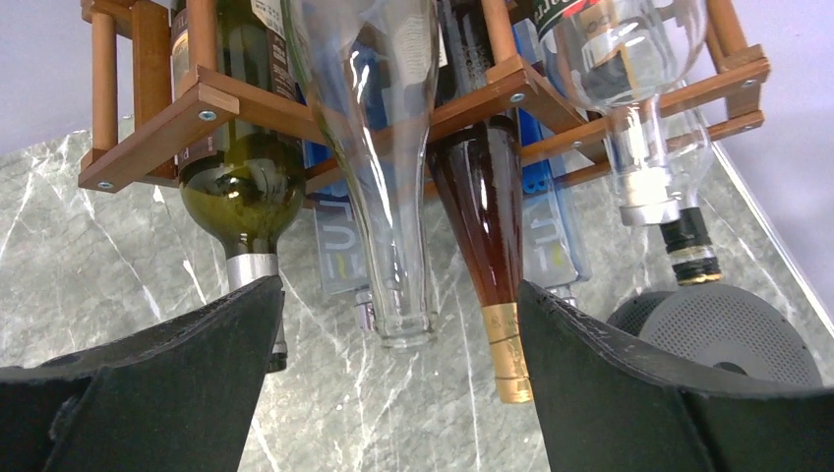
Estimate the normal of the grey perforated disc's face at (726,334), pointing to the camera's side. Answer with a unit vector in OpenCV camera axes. (0.17, -0.23, -0.96)
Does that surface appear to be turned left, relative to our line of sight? nope
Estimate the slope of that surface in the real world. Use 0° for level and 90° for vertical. 1 degree
